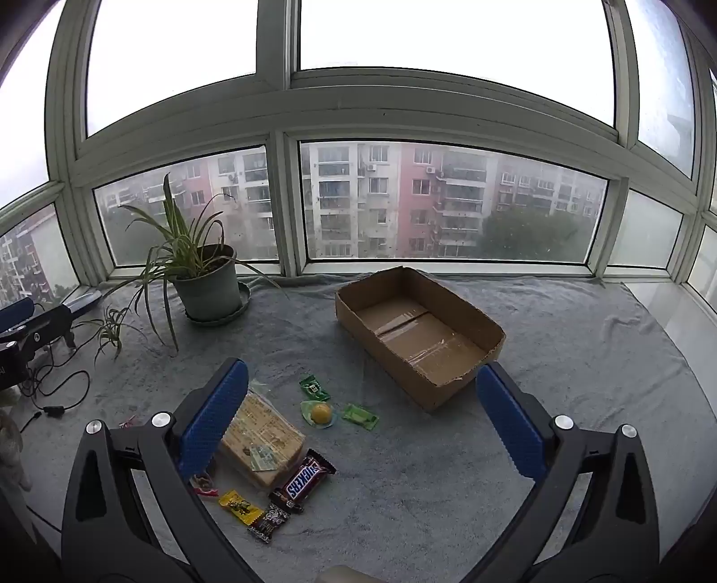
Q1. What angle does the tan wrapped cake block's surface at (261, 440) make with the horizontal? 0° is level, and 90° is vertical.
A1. 17 deg

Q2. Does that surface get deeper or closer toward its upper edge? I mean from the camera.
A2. deeper

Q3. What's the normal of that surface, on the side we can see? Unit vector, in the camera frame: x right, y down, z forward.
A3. x=0.14, y=-0.65, z=-0.75

